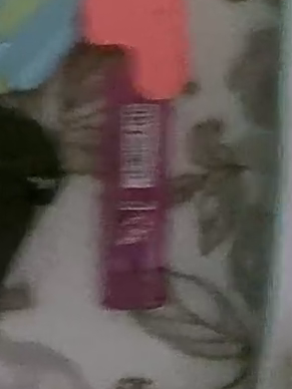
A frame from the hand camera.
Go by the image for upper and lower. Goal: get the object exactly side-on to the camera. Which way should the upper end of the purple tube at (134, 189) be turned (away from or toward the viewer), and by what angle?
Turn it 7 degrees away from the viewer.
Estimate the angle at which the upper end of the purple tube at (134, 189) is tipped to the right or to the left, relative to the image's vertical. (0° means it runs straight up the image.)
1 degree left.
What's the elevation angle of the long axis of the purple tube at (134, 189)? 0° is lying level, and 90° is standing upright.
1 degree.
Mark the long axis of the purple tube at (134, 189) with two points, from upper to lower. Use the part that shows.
(133, 65) and (135, 311)
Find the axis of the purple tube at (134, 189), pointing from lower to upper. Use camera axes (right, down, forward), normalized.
x=-0.01, y=-0.99, z=-0.13
